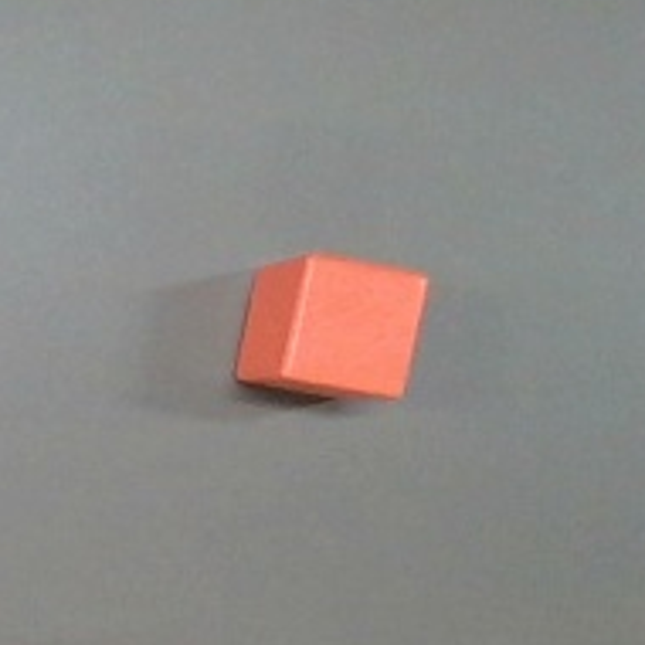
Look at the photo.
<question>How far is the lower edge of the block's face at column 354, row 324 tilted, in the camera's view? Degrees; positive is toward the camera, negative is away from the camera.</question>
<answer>1</answer>
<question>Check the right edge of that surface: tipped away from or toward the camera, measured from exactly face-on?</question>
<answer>away</answer>
